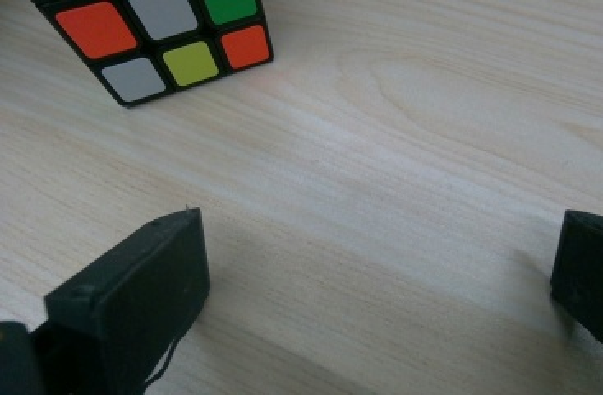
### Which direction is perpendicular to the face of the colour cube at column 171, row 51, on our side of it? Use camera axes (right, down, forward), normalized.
(0.36, 0.80, -0.48)

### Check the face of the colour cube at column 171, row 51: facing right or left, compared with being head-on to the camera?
right

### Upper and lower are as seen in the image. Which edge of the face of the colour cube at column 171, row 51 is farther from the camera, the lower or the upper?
the lower edge

